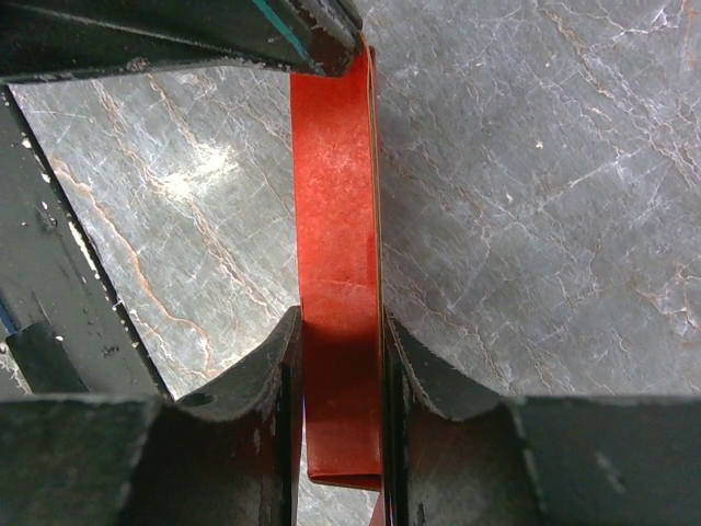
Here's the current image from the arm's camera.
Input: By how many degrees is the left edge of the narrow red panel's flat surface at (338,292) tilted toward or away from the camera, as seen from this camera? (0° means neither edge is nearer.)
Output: away by 10°
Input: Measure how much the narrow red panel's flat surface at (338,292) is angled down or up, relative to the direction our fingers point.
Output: up by 41°
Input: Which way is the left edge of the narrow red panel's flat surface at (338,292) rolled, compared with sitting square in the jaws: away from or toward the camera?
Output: away
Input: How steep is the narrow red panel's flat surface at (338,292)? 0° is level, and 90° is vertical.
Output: 3°
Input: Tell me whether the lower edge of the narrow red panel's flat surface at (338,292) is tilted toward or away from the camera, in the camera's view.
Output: away
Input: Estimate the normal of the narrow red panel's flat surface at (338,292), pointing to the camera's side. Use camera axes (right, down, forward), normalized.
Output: (-0.14, 0.16, -0.98)
